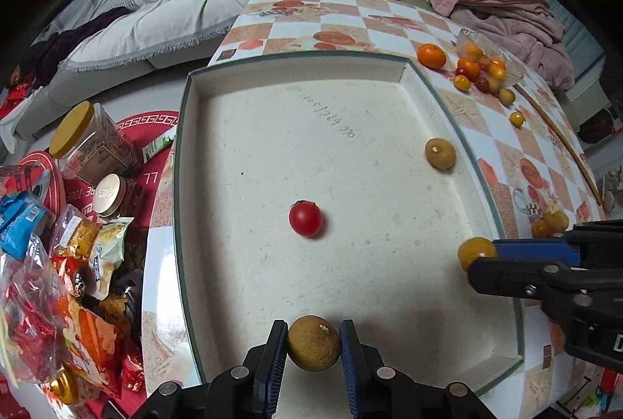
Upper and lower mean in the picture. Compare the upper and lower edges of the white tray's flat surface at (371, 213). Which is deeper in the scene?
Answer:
Upper
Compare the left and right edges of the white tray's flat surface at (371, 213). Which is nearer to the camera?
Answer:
Left
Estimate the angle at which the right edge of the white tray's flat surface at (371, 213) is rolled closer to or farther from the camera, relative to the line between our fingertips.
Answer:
Farther by 4 degrees
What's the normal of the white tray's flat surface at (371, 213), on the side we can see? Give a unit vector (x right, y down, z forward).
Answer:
x=0.07, y=-0.38, z=-0.92
